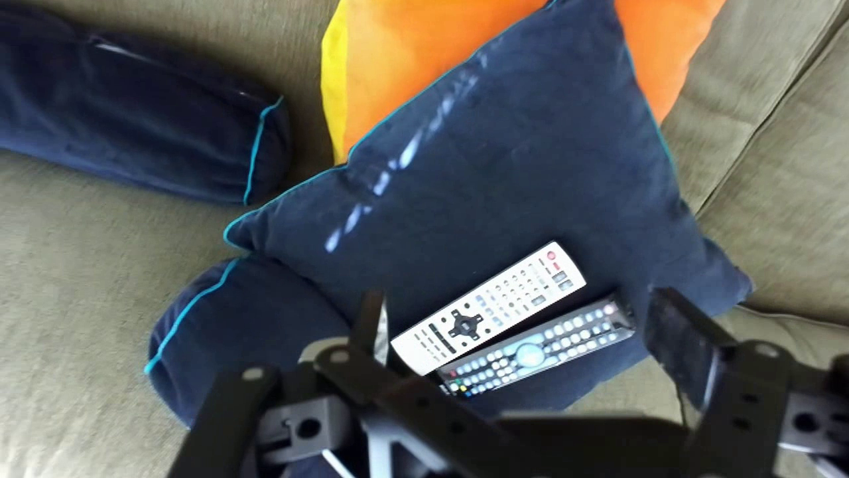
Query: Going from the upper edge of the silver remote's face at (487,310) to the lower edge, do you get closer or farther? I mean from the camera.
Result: farther
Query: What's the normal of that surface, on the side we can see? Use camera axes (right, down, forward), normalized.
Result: x=-0.16, y=0.36, z=-0.92
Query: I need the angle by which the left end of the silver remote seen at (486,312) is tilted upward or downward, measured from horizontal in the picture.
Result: 30° down
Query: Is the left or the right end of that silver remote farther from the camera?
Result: left
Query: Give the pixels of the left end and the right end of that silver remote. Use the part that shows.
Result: (400,361) and (573,262)
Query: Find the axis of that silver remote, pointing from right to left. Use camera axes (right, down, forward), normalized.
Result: x=-0.78, y=0.52, z=0.34
